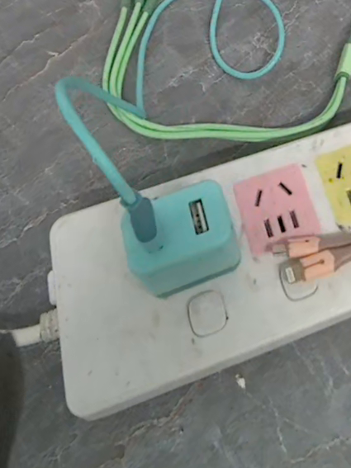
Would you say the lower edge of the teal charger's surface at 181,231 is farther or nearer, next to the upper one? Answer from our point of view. nearer
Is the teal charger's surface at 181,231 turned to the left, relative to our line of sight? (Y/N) Y
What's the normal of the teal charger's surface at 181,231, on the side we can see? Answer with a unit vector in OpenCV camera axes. (-0.15, -0.24, -0.96)
